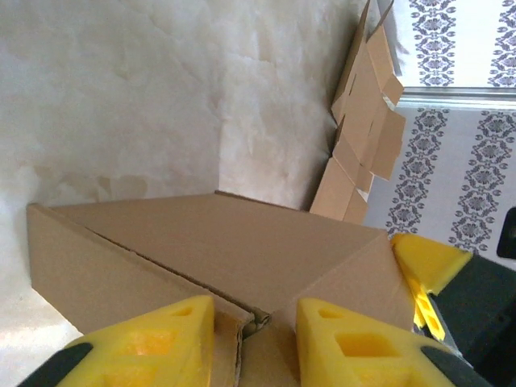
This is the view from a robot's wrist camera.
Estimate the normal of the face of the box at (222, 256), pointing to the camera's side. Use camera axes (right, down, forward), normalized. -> (0.08, -0.98, -0.16)
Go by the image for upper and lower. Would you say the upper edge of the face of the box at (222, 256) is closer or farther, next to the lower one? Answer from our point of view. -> Farther.
